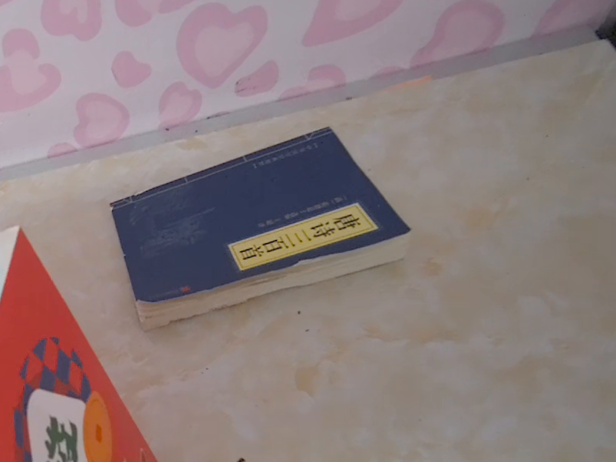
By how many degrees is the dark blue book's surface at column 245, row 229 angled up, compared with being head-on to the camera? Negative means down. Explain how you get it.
Normal (right, down, forward): x=0.02, y=-0.70, z=-0.71
Result: 45

